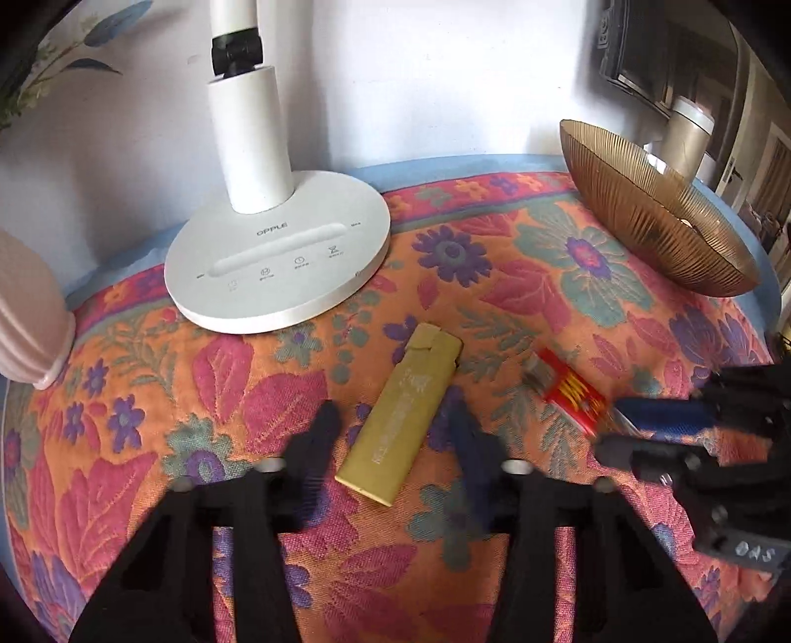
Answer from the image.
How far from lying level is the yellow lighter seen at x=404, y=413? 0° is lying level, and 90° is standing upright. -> 1 degree
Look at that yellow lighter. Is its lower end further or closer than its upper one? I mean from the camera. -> closer
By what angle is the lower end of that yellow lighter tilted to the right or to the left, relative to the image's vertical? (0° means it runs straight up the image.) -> 24 degrees to the left
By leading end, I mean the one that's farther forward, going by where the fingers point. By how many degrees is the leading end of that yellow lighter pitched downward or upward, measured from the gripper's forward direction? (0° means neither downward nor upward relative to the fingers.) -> 40 degrees upward
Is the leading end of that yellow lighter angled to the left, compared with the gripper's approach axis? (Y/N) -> N
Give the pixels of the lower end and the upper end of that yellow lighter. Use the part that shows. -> x=364, y=496 and x=441, y=328
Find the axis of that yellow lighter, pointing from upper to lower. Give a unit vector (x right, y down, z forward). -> (-0.40, 0.73, -0.56)
